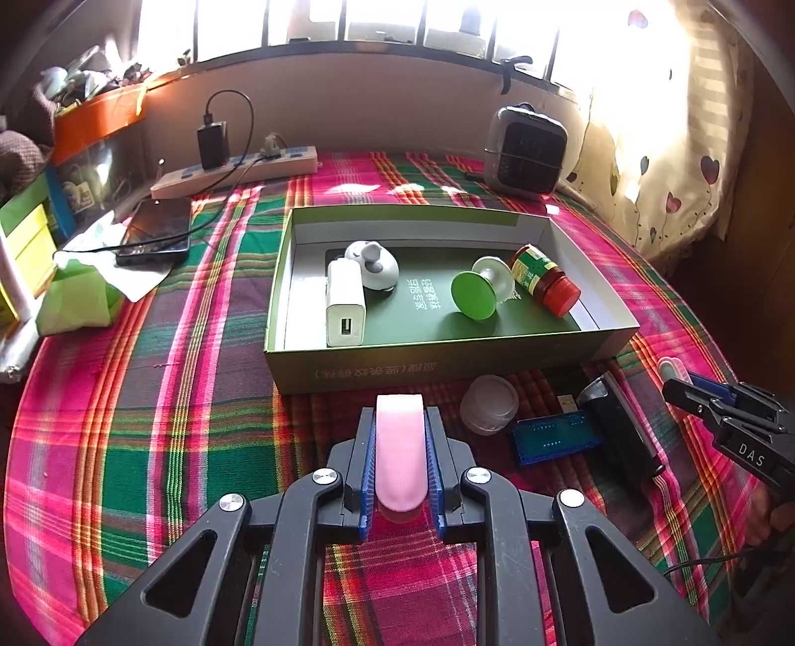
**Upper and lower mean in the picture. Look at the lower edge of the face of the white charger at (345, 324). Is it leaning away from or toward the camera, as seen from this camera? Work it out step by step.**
Normal (right, down, forward): (0.11, 0.69, -0.72)
Result: Away from the camera.

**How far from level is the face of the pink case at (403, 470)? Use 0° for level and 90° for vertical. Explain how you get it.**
Normal (right, down, forward): (0.10, -0.58, -0.81)
Up: (0.10, -0.69, -0.71)
Result: 8°.

